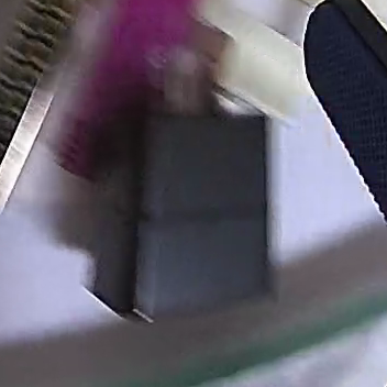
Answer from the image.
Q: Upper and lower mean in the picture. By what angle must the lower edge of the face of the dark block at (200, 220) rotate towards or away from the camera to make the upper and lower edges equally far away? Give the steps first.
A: Normal (right, down, forward): [0.38, 0.04, -0.93]
Result: Turn it towards the camera by 5°.
